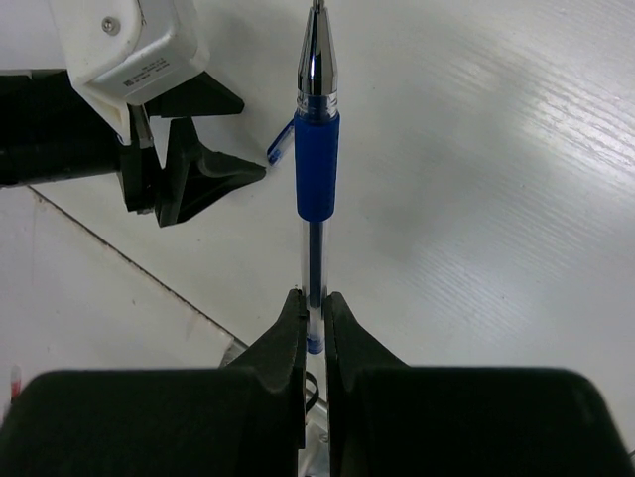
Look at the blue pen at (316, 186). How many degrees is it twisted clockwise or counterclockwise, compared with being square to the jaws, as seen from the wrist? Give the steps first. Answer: Ends: upper (320, 0); lower (313, 353)
Axis, lower to upper (right, down, forward): [0.02, -0.68, -0.74]
Fingers: [0.00, -0.75, 0.67]
Result: 2 degrees CW
